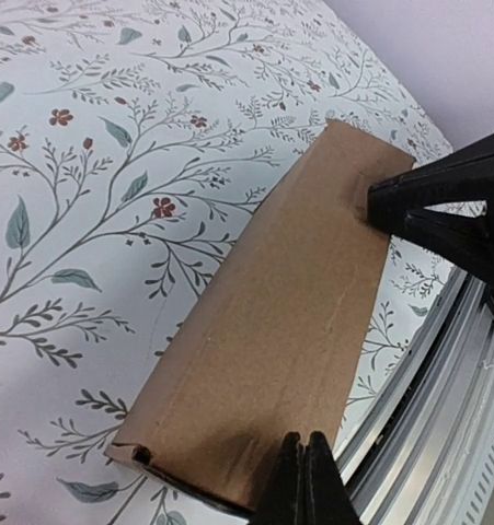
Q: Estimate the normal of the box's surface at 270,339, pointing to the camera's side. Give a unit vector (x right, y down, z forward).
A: [0.35, -0.46, -0.81]
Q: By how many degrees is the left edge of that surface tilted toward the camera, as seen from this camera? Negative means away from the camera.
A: 25
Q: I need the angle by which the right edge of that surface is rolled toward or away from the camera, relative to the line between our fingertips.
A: away by 28 degrees
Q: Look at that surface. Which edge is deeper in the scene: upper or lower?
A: upper
